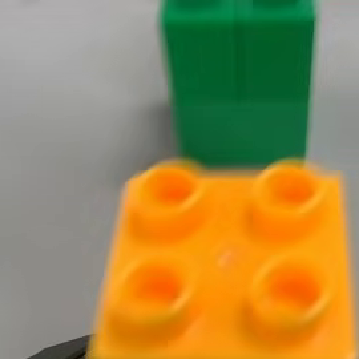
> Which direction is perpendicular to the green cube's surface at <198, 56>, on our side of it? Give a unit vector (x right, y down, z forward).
x=-0.11, y=0.61, z=-0.78
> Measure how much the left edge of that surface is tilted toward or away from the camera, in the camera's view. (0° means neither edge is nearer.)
away from the camera by 5 deg
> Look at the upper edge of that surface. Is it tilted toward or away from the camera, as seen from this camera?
toward the camera
